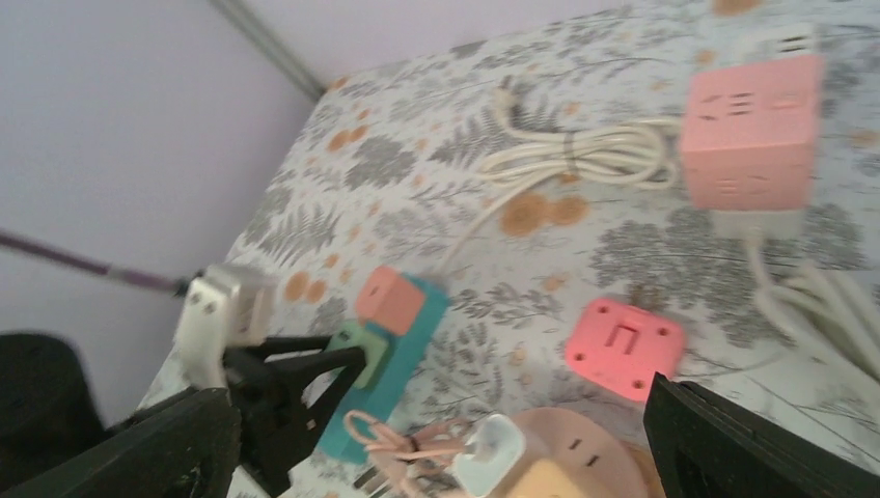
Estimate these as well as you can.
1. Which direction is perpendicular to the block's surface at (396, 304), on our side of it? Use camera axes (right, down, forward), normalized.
x=0.66, y=0.18, z=-0.72
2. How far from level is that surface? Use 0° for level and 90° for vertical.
86 deg.
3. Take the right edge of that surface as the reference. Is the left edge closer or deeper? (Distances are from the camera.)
Closer.
